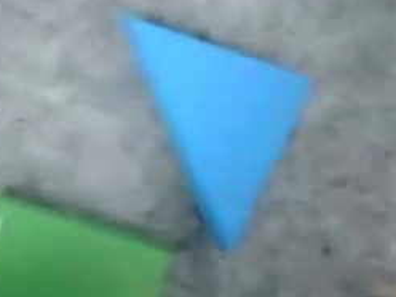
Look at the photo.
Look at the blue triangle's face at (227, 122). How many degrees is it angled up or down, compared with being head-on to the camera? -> down by 8 deg
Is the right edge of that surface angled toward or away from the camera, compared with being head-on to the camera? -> away from the camera
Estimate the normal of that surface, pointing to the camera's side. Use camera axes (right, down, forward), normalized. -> (0.24, 0.17, -0.95)
